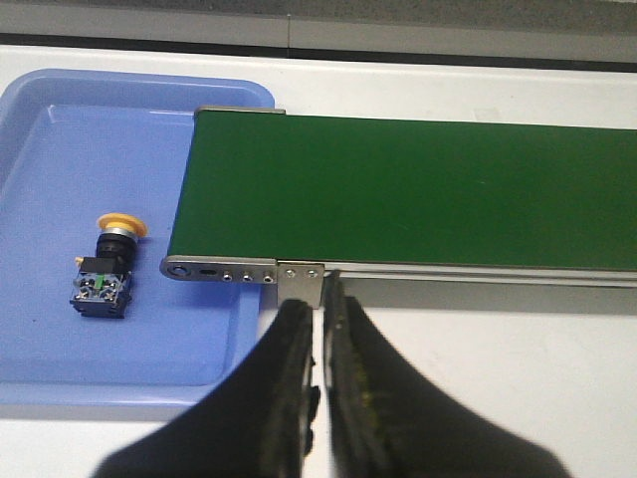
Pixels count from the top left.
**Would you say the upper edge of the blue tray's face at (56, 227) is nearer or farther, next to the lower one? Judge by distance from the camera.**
farther

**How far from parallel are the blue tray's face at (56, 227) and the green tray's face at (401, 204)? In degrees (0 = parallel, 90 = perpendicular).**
0 degrees

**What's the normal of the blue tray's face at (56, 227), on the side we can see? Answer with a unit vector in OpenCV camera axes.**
(0.05, -0.55, -0.84)

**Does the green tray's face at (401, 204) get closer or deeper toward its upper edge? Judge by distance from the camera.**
deeper

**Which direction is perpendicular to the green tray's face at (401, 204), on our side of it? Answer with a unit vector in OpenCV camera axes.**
(0.05, -0.55, -0.83)

